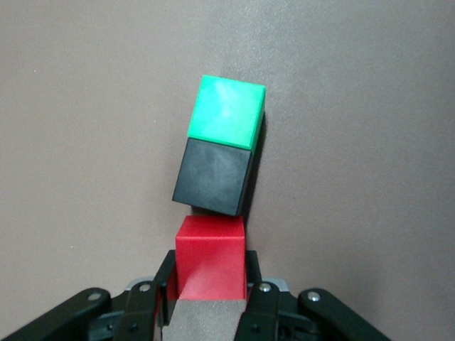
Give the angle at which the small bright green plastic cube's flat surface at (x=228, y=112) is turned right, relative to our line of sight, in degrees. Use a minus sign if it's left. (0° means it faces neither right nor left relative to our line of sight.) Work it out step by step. Normal (right, down, forward): [-0.11, -0.09, -0.99]
Result: -6
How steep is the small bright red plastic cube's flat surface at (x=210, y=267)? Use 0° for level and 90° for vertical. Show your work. Normal (right, down, forward): [-0.02, 0.11, -0.99]
Up: [-0.14, -0.08, -0.99]
Result: 13 deg.
